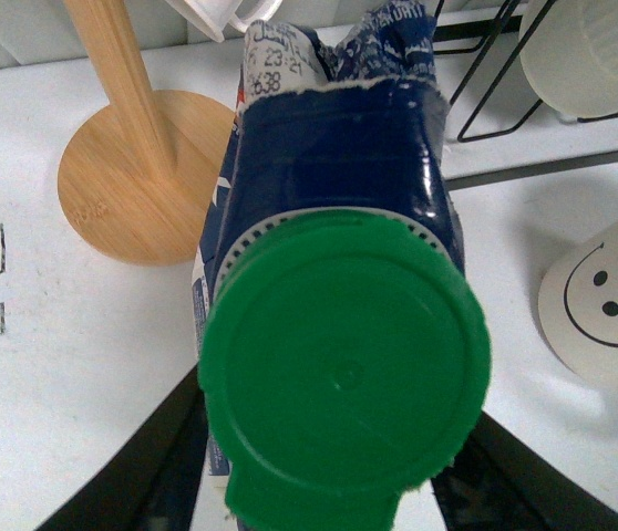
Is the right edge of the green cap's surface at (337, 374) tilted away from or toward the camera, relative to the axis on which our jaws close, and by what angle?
2° away
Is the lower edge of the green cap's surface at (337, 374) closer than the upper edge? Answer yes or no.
no
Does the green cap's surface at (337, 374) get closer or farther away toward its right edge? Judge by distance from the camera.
farther away
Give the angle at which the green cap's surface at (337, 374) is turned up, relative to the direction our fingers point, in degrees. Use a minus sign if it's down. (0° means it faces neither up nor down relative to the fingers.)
15
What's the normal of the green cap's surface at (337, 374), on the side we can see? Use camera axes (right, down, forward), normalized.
[0.13, 0.25, -0.96]
